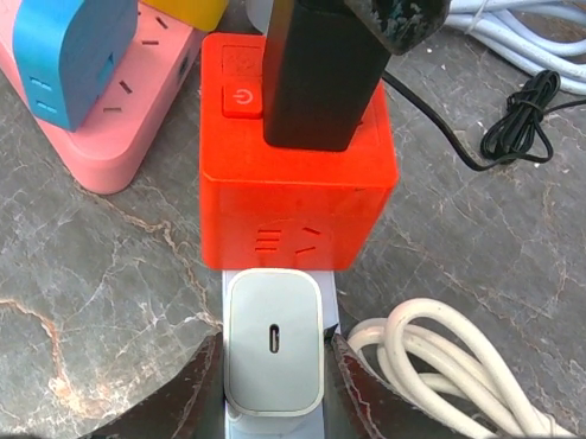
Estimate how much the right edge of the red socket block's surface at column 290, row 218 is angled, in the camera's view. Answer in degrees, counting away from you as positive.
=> 9
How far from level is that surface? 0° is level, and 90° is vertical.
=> 82 degrees
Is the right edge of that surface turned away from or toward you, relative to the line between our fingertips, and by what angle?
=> away by 5 degrees
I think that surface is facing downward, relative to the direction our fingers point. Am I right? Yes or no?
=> yes
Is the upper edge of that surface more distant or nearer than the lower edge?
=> nearer
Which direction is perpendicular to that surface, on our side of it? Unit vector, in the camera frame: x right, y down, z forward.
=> [0.10, 0.80, -0.59]
